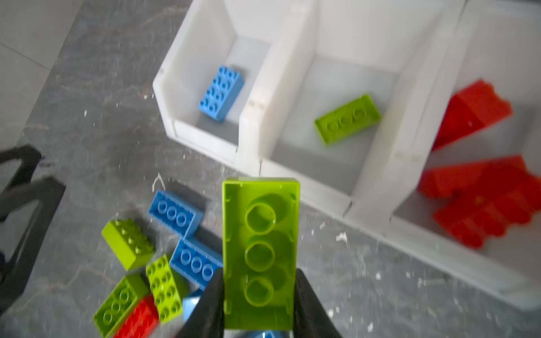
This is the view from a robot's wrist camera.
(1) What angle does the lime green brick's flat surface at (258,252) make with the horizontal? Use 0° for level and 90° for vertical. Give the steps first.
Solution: Normal (right, down, forward): (0.02, 0.01, -1.00)
Up: (-0.19, -0.18, -0.97)
Result: 16°.
